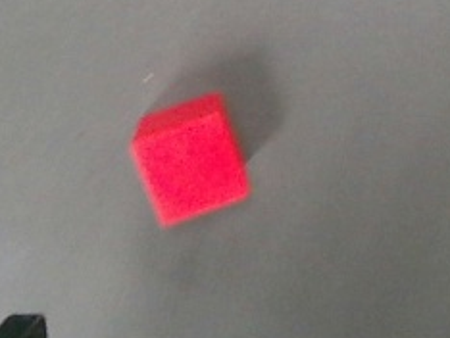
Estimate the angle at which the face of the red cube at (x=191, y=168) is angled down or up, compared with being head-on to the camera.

down by 17 degrees

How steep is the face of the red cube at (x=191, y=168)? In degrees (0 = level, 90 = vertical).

3 degrees

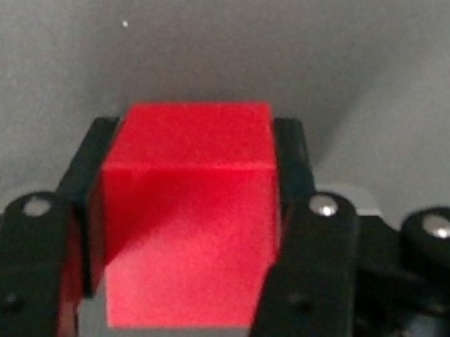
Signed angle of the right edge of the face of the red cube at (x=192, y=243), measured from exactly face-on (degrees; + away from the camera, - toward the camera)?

-3

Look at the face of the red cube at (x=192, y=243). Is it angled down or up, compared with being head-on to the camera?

down

